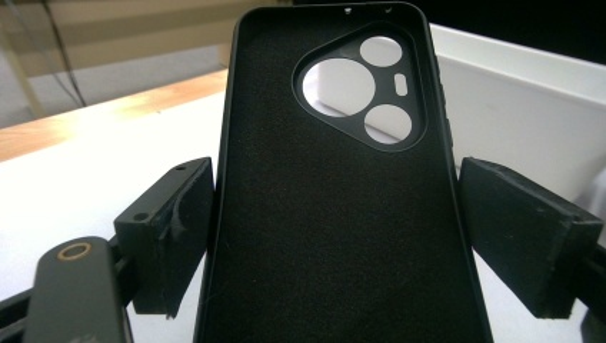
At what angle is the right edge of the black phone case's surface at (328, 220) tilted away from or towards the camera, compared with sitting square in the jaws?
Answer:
1° away
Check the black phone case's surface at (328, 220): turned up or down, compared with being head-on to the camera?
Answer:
up
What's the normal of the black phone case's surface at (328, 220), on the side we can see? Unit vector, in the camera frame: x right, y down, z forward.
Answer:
x=0.02, y=-0.42, z=-0.91
